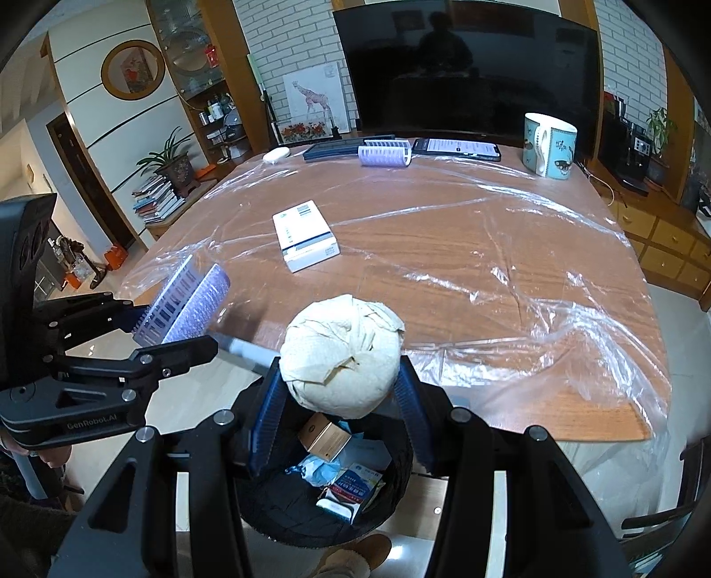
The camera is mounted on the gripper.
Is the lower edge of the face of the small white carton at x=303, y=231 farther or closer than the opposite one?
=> closer
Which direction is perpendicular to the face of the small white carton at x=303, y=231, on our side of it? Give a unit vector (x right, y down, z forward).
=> [-0.17, -0.66, -0.73]
